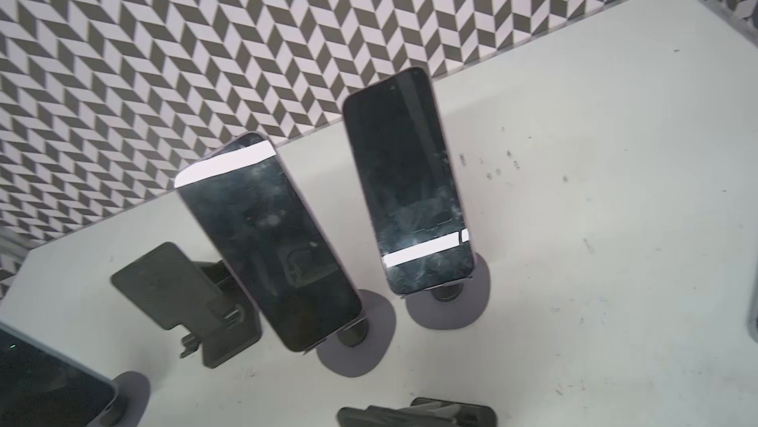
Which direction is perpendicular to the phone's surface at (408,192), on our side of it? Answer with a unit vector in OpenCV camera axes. (-0.30, 0.05, -0.95)
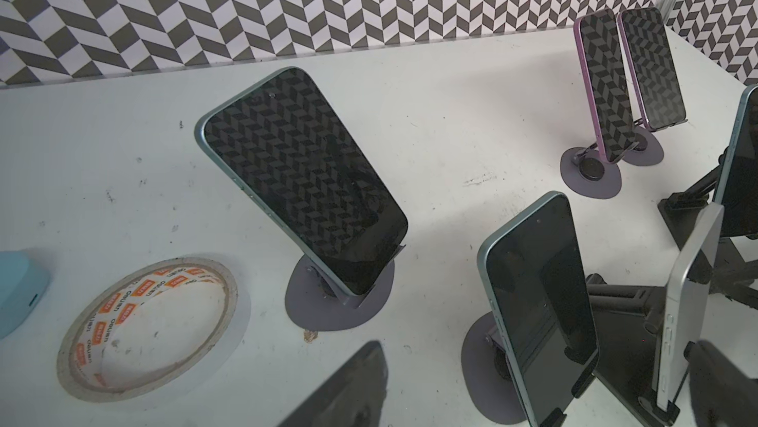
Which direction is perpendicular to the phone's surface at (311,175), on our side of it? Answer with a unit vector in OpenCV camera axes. (0.69, 0.03, -0.72)
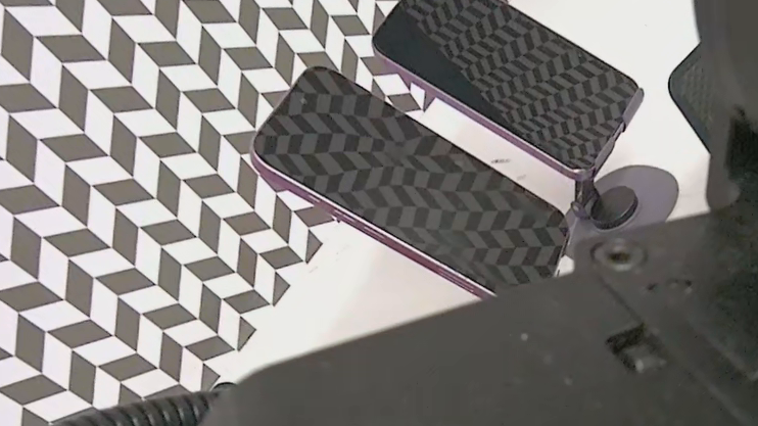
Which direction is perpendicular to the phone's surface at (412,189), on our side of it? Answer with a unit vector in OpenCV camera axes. (0.24, -0.55, -0.80)
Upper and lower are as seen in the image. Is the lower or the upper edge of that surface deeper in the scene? Upper.
